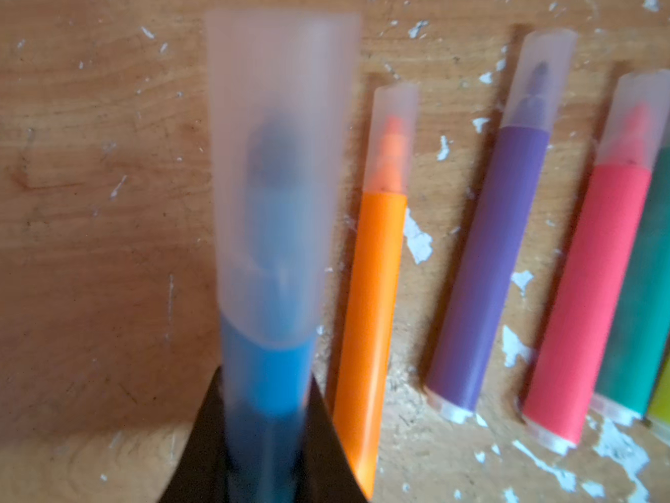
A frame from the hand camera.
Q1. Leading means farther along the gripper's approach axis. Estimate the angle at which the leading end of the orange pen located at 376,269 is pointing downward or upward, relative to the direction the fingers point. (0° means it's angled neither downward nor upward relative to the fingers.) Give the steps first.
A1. Ends: upper 398,82; lower 350,490
Axis, lower to upper (right, down, forward): (0.15, -0.99, -0.07)
Fingers: (-0.20, -0.59, 0.78)
Result: Upward by 60°

